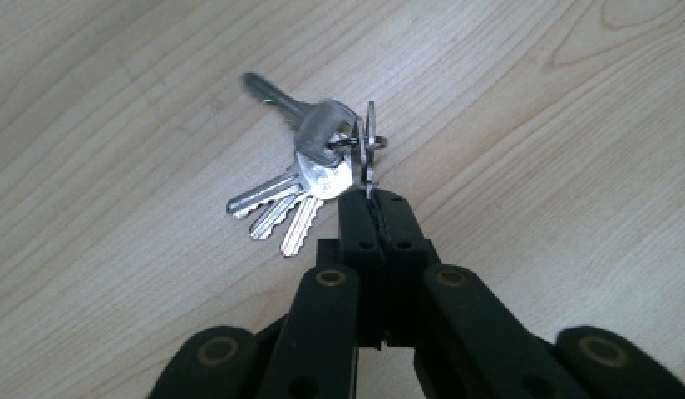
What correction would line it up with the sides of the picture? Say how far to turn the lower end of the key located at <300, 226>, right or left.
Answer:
Turn it 25° right
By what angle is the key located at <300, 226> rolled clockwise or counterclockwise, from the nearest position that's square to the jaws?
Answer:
27° clockwise
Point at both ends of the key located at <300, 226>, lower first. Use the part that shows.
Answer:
<286, 256> and <314, 196>
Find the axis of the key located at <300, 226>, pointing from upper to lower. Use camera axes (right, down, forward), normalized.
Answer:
[-0.41, 0.90, -0.11]
